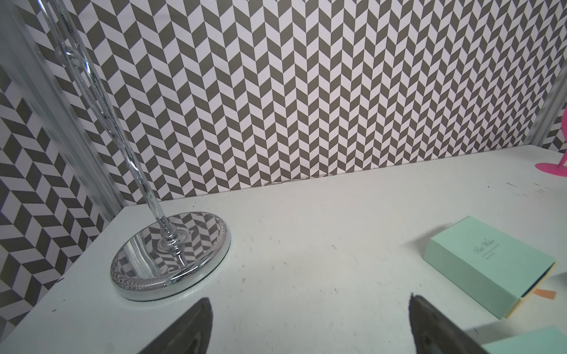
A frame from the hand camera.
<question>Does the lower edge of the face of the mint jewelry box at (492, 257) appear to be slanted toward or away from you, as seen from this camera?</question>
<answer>toward me</answer>
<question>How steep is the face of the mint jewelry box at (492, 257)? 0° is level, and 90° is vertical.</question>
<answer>1°</answer>
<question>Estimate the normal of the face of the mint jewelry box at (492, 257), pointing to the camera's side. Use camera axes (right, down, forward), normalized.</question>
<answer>[-0.09, -0.89, -0.44]</answer>
